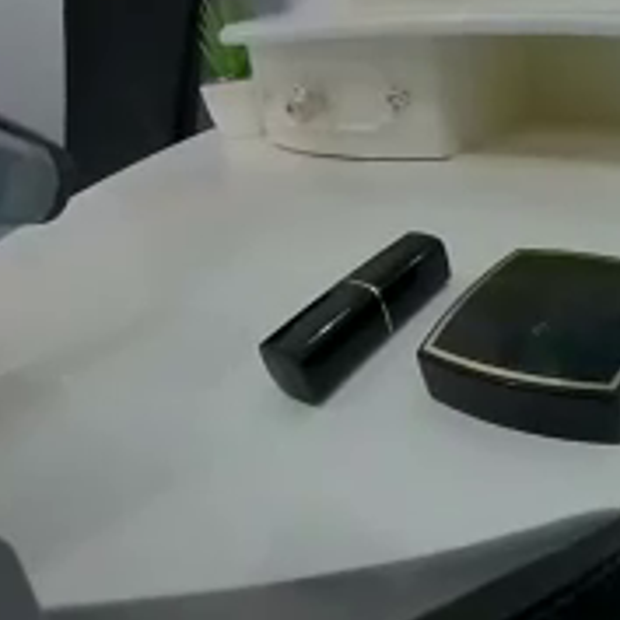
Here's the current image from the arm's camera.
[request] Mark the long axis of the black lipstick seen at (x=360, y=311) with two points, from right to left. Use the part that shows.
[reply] (x=444, y=244) and (x=276, y=384)
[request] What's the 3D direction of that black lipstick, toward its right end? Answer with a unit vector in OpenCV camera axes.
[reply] x=0.72, y=-0.56, z=0.41
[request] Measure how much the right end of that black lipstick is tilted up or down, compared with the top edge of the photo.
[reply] 40° up
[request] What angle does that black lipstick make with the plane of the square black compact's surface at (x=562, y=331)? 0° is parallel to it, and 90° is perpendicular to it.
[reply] 0°
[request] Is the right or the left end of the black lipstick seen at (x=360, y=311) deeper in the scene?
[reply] right
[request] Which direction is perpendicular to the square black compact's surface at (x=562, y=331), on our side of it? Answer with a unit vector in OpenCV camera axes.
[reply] x=-0.34, y=-0.80, z=-0.50
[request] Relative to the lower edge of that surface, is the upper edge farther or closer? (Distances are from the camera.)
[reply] farther
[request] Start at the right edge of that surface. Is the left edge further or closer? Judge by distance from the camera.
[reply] further
